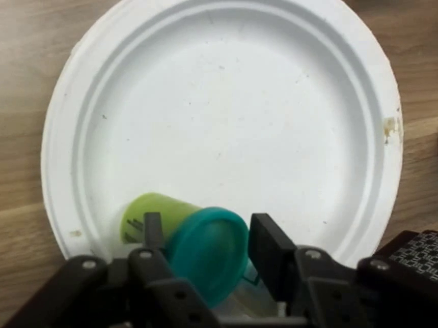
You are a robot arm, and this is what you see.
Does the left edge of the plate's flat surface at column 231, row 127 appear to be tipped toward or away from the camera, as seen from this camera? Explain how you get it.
Normal (right, down, forward): x=0.38, y=0.06, z=-0.92
Result: Toward the camera.
